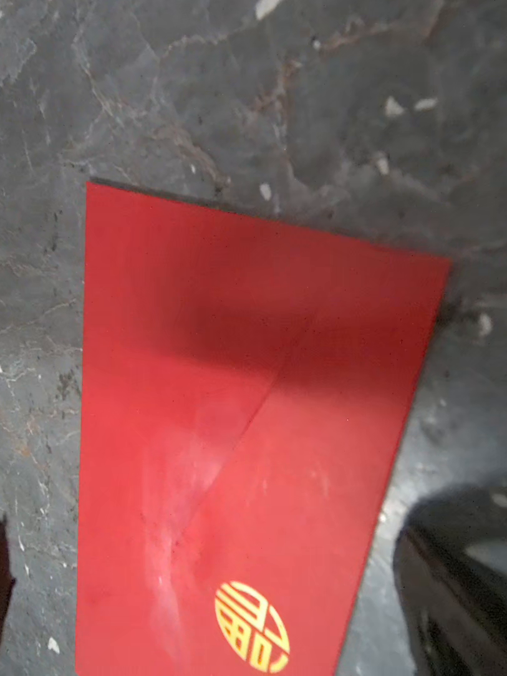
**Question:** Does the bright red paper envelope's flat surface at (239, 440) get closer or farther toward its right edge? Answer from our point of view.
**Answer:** closer

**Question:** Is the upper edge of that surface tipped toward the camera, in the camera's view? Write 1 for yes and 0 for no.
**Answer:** 1

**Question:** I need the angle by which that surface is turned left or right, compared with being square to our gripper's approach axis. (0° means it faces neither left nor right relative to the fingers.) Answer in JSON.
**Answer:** {"direction": "left", "degrees": 39}

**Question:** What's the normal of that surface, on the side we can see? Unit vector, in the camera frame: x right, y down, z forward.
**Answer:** x=-0.51, y=0.23, z=-0.83

